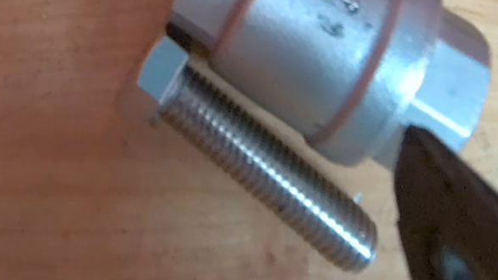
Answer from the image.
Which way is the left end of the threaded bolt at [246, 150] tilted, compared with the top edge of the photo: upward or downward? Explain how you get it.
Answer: Ends: left [141, 63]; right [374, 256]
Result: Up
